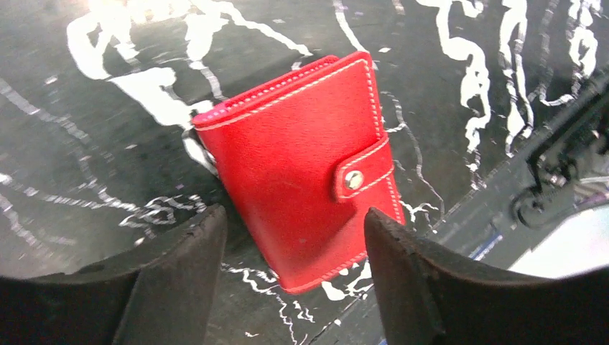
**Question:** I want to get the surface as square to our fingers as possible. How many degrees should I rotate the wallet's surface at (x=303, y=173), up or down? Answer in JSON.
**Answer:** {"turn": "down", "degrees": 25}

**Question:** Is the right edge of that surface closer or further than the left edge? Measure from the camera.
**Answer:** further

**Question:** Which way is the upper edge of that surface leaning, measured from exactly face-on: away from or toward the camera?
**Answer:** toward

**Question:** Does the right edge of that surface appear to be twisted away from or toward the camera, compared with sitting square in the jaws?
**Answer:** away

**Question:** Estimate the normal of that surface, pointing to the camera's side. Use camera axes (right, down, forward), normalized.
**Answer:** (0.35, 0.40, -0.85)

